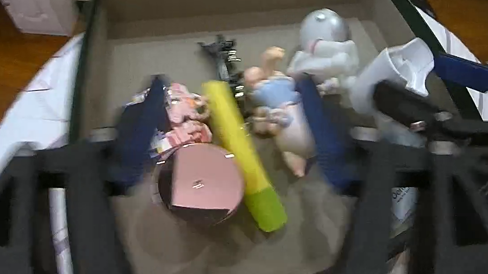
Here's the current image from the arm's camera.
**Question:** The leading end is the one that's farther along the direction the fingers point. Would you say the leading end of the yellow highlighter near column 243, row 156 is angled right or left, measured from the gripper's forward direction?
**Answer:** Left

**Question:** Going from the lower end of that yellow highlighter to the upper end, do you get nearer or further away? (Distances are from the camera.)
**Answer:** Further away

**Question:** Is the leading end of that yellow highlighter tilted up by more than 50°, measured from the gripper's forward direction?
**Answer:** No

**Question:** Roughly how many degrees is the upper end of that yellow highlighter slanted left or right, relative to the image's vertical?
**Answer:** Left by 24°

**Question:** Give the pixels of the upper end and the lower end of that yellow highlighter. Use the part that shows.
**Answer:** column 212, row 80 and column 277, row 229

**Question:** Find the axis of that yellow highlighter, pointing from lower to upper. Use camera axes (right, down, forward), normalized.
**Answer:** [-0.38, -0.89, 0.25]

